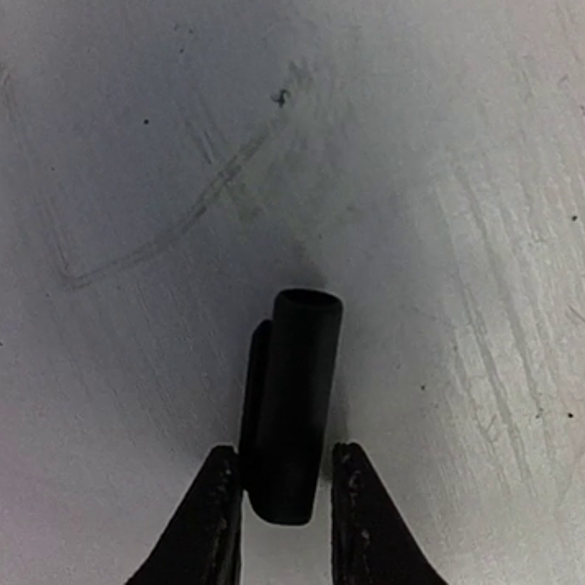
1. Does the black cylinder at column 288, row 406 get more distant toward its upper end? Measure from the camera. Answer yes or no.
no
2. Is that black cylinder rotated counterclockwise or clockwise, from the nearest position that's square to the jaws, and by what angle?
clockwise by 8°
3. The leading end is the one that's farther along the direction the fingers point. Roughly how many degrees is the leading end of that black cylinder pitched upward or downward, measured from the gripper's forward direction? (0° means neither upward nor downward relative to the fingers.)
upward by 66°
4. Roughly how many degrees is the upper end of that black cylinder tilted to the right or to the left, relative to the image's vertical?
to the right by 8°
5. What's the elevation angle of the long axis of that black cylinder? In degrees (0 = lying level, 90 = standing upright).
3°
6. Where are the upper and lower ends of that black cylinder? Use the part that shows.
column 303, row 289 and column 272, row 523
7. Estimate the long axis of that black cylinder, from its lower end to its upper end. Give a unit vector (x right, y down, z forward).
x=0.12, y=-0.97, z=-0.21
